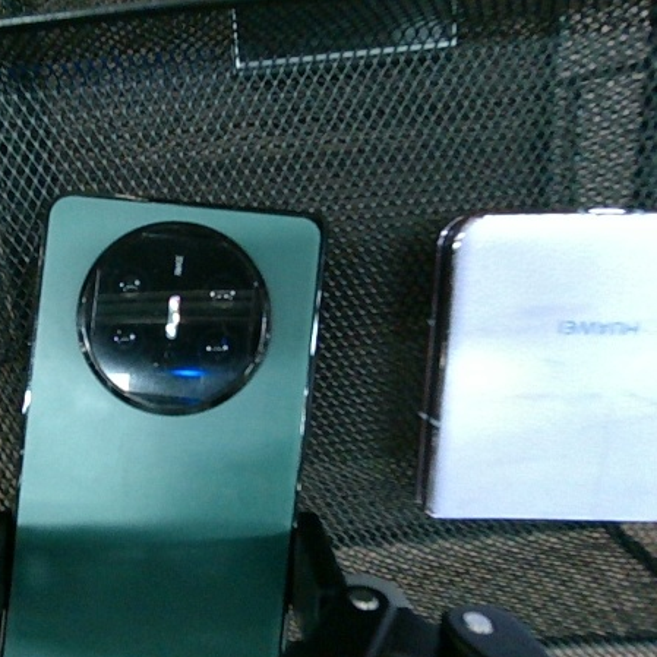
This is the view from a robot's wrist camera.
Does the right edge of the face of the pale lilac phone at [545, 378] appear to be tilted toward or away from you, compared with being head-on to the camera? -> Away.
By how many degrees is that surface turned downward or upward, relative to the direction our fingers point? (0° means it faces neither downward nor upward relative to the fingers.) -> Down by 7°.
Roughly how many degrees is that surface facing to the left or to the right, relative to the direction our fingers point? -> Left by 4°.
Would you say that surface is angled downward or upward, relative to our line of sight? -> Down.
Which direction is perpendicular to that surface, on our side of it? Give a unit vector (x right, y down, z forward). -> [0.17, 0.24, -0.96]
